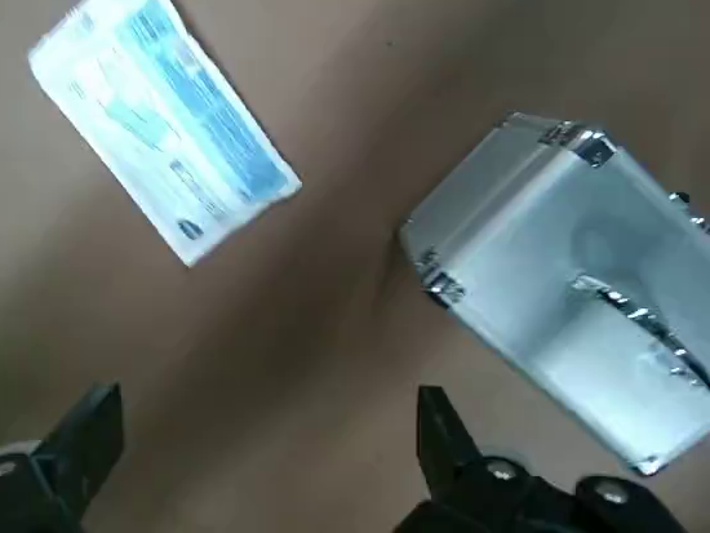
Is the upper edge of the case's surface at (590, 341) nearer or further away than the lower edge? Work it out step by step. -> Normal (right, down, forward): [0.05, 0.34, -0.94]
Result: nearer
